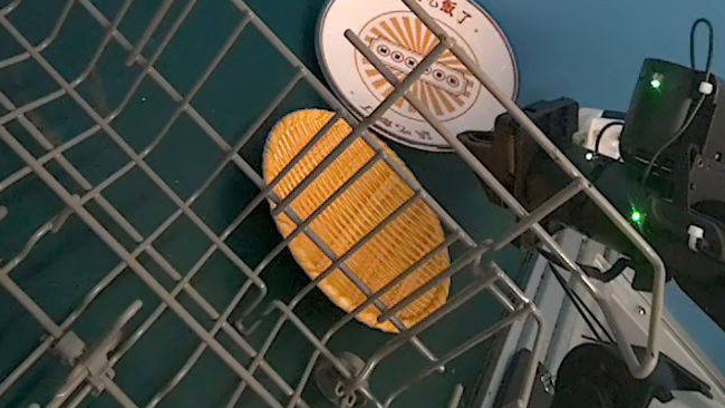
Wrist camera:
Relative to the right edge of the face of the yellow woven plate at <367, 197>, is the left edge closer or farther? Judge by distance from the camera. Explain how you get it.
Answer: Normal (right, down, forward): x=0.62, y=-0.42, z=-0.66
Result: Closer
